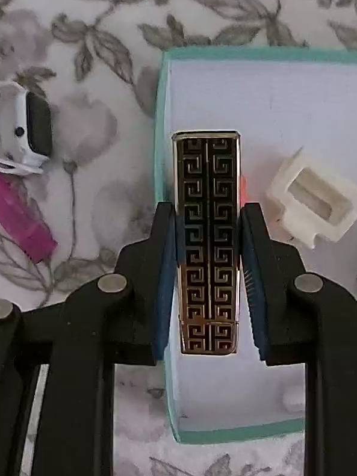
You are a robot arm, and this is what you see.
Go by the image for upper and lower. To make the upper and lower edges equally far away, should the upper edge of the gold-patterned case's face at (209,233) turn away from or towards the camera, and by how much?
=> turn it 17 degrees away from the camera
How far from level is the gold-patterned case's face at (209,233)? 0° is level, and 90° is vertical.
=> 17 degrees
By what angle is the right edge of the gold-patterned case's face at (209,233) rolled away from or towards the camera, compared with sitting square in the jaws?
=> 3 degrees towards the camera
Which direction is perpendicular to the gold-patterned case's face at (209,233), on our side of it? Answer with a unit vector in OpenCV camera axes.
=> [-0.10, 0.31, -0.95]
